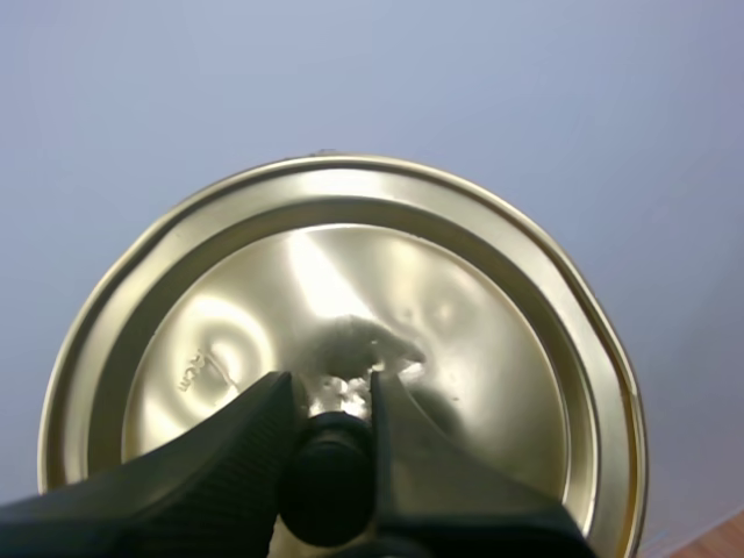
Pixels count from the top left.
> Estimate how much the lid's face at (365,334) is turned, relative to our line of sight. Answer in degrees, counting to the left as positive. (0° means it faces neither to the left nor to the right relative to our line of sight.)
2
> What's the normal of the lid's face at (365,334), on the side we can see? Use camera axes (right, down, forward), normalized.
[-0.03, 0.01, -1.00]
